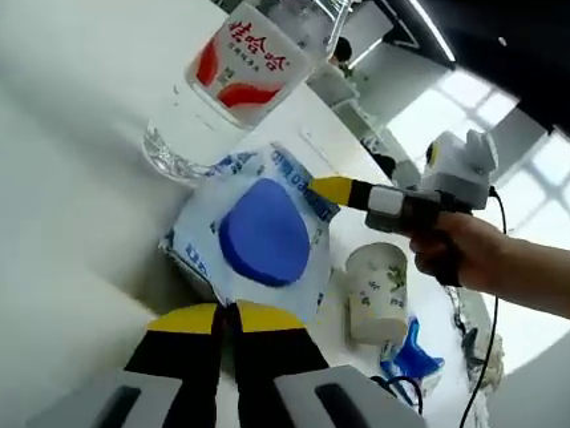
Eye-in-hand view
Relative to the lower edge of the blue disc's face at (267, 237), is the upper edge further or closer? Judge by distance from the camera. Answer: Further
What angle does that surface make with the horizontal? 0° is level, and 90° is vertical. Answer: 2 degrees
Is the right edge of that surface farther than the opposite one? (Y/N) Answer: Y
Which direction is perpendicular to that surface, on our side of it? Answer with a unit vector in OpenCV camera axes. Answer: (0.71, -0.52, -0.47)
